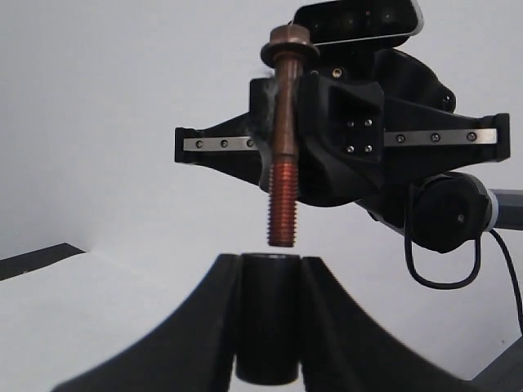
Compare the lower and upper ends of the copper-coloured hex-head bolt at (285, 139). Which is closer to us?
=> The lower end.
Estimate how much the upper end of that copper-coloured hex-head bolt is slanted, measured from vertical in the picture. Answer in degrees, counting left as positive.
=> -1
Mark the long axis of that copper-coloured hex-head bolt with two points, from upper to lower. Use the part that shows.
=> (288, 24) and (282, 247)
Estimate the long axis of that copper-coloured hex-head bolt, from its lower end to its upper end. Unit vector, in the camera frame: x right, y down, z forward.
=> x=0.03, y=-0.99, z=0.14
